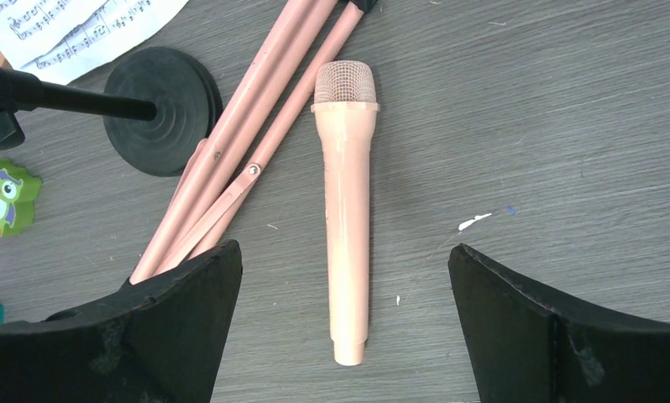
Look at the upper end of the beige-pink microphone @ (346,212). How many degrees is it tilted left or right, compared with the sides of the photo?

1° left

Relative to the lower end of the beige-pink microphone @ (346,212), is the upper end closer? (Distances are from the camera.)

Yes

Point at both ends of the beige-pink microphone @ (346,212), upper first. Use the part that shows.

(344,60) and (349,365)

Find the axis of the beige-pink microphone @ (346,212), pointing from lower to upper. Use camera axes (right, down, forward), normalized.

[-0.02, -0.98, -0.20]

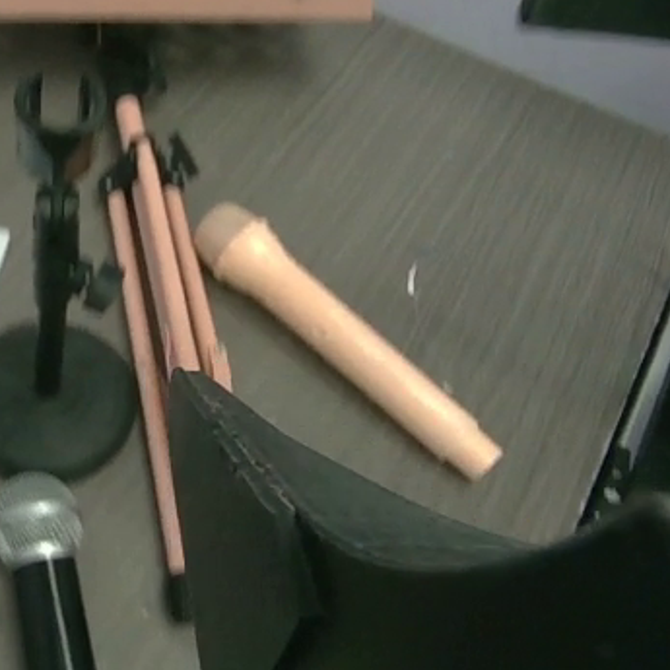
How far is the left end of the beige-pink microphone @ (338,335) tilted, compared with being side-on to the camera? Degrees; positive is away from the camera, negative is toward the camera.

7

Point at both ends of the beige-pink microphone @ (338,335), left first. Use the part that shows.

(204,216) and (489,469)

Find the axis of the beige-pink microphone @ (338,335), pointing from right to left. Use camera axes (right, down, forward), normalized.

[-0.73, -0.68, 0.11]

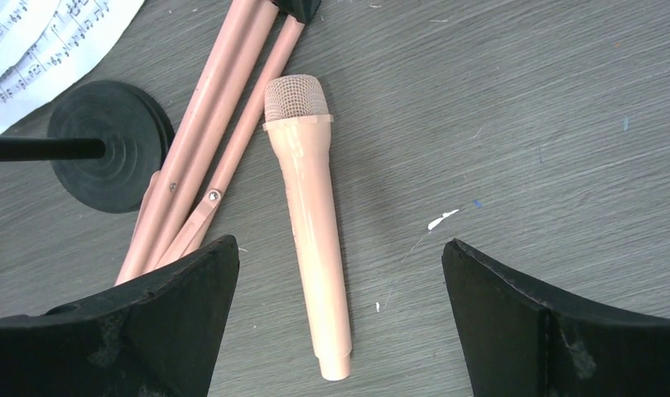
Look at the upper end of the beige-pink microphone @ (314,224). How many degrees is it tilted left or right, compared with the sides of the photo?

9° left

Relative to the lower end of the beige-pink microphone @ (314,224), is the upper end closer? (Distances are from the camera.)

Yes

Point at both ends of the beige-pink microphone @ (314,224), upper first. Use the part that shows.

(291,75) and (339,379)

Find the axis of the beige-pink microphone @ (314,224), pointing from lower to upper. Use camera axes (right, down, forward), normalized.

[-0.14, -0.97, -0.20]

